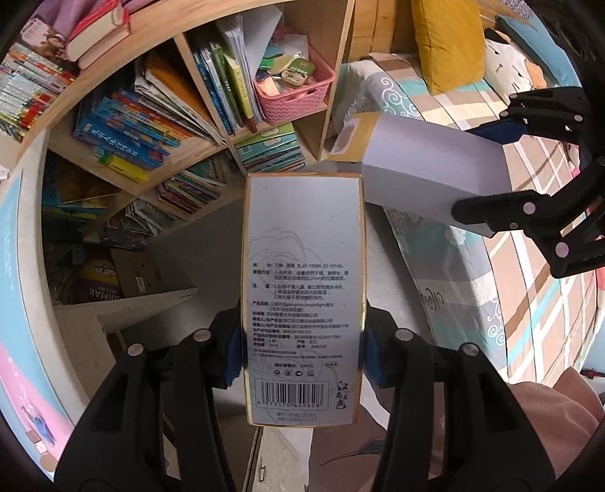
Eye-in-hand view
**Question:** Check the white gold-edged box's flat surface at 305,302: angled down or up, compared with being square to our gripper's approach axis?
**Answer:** Up

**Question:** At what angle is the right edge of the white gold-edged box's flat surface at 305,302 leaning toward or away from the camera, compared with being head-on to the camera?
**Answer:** 0°

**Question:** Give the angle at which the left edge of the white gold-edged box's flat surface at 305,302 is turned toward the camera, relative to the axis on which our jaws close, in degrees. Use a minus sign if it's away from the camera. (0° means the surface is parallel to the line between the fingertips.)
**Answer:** -1

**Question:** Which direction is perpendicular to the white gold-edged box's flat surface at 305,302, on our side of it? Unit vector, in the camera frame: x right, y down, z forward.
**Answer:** [-0.01, -0.11, -0.99]

